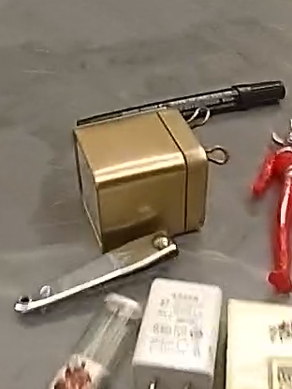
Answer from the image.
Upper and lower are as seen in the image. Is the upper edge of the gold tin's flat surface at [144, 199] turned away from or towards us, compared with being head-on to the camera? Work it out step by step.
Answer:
Normal (right, down, forward): x=0.27, y=0.61, z=-0.75
Result: towards
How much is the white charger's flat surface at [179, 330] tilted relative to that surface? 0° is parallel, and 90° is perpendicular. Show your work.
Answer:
Normal (right, down, forward): x=-0.02, y=-0.76, z=-0.65
Other normal: x=0.27, y=0.61, z=-0.75
Result: 89 degrees
